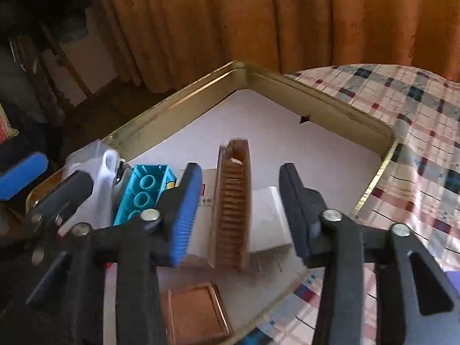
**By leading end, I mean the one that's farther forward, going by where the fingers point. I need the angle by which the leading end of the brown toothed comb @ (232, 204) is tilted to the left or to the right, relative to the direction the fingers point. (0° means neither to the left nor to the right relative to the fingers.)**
2 deg right

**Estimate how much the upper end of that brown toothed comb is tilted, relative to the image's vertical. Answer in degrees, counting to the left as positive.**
-3

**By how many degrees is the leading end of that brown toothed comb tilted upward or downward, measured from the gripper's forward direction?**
26 deg up

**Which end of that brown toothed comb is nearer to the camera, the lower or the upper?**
lower

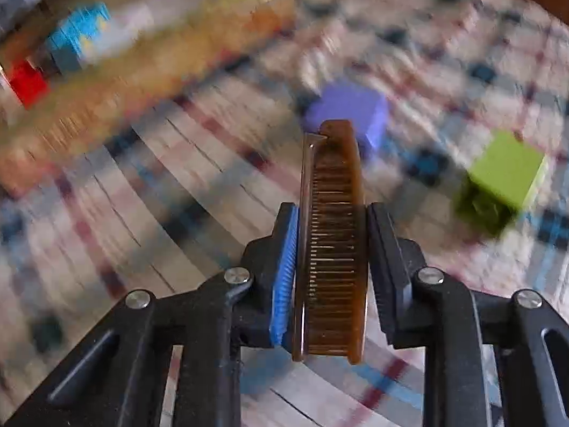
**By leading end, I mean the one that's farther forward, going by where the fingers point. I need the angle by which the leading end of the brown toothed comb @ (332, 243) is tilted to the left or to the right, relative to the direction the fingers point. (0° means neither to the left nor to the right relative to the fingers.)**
2 deg left

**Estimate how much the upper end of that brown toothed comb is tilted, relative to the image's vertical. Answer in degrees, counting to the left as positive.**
2

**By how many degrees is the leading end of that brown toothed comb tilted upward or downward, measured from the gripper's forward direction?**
32 deg up

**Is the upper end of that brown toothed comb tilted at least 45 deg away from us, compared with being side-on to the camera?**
no

